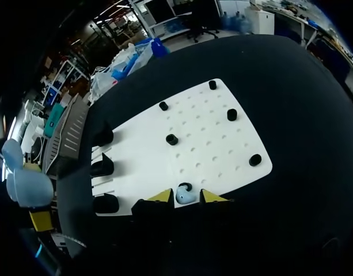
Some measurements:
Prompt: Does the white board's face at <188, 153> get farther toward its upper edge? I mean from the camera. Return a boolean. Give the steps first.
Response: Normal (right, down, forward): (-0.37, -0.38, -0.85)
Result: True

